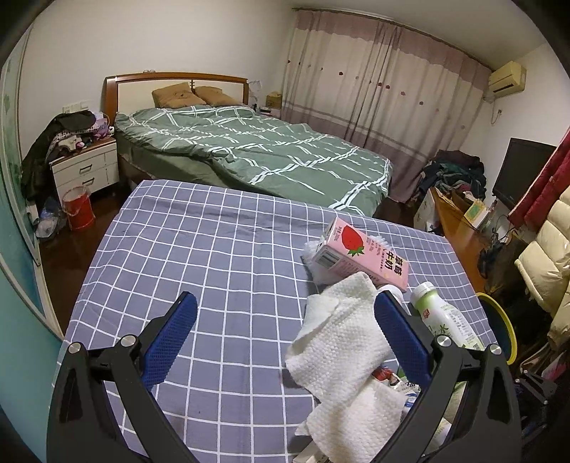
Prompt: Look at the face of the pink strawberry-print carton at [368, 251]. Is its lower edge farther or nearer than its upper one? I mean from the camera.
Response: Nearer.

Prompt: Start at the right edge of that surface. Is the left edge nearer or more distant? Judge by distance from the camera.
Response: Nearer.

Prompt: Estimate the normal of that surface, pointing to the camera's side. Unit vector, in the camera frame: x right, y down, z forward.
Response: (0.30, -0.52, -0.80)

